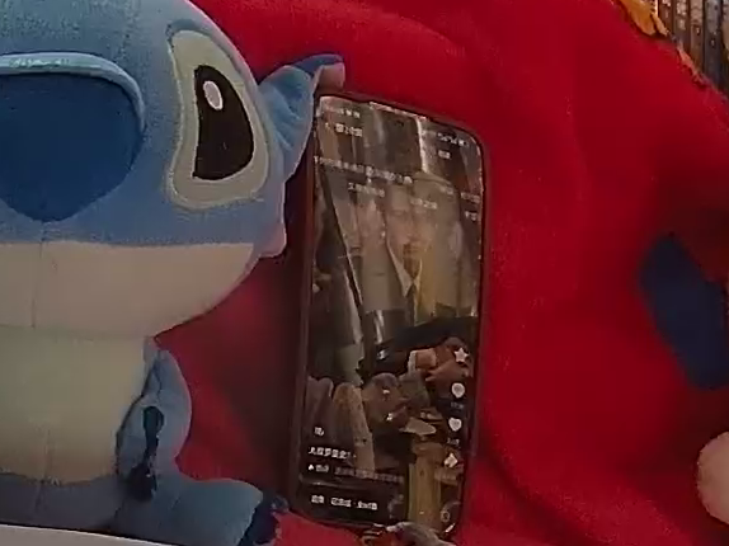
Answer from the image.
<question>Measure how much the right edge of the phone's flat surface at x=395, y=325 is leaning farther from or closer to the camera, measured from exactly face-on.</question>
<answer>26° farther</answer>
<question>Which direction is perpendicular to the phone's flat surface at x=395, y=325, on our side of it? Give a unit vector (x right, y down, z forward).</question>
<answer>[0.41, -0.08, -0.91]</answer>
